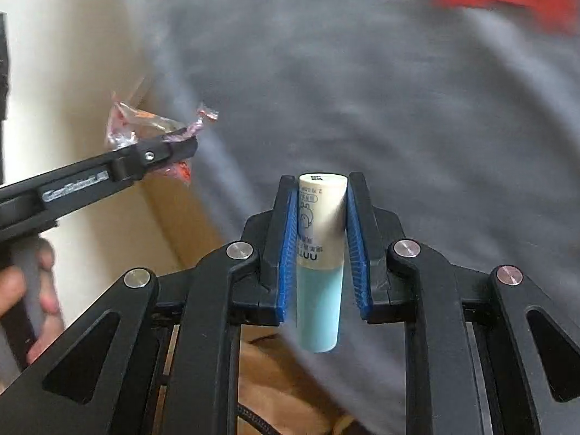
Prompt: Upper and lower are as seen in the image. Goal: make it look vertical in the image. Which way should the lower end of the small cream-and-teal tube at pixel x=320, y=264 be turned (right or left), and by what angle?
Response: turn it 1 degree right

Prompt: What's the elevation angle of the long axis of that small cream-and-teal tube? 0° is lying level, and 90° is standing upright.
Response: 18 degrees

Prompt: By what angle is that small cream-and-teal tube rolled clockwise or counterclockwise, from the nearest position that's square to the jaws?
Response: 0 degrees

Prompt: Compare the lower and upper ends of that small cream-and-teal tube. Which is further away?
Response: the lower end

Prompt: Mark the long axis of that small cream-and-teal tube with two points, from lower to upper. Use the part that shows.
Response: x=319, y=353 and x=322, y=173

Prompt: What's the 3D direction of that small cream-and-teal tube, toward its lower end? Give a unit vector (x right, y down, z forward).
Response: (0.01, 0.90, 0.43)

